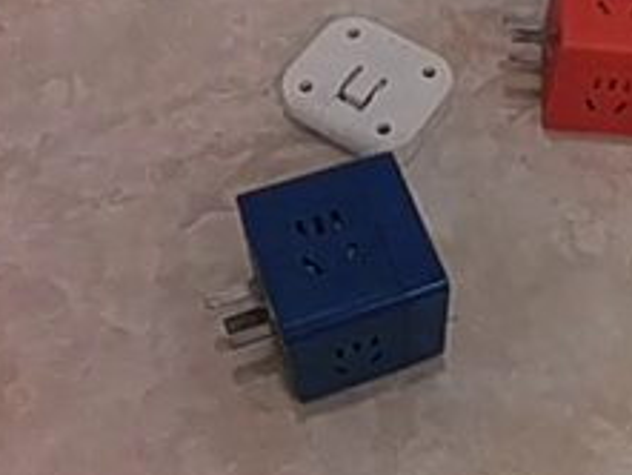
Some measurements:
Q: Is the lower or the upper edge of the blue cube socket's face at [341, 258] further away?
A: Upper
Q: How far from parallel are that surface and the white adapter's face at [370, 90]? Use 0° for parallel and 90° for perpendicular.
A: 1 degree
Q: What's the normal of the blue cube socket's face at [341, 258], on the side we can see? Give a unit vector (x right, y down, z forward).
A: [-0.05, -0.49, -0.87]
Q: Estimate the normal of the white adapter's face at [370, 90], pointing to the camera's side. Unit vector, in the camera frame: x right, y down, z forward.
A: [-0.07, -0.49, -0.87]
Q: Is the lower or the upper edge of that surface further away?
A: Upper
